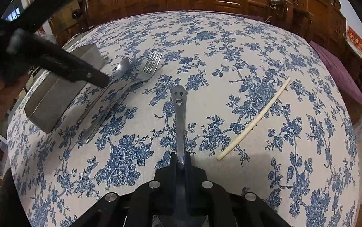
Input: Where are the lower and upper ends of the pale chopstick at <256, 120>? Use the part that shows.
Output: <217, 159> and <290, 77>
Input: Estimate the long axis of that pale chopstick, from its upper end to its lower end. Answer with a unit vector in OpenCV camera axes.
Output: x=-0.78, y=0.55, z=-0.30
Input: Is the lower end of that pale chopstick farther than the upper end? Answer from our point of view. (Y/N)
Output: N
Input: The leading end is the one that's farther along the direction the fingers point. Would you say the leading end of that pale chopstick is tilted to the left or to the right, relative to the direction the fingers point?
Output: Right.
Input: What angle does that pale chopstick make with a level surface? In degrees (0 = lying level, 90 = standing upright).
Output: 1 deg.
